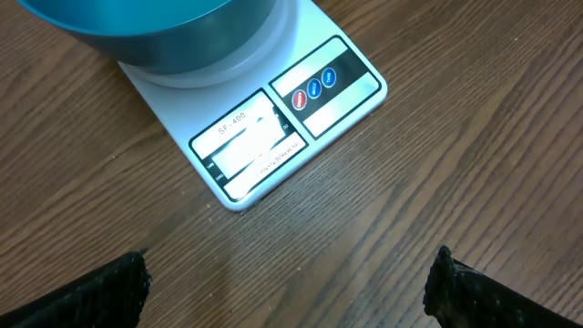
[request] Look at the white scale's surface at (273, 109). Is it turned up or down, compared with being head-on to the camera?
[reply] up
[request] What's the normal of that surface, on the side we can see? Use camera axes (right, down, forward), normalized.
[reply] x=0.03, y=-0.18, z=-0.98
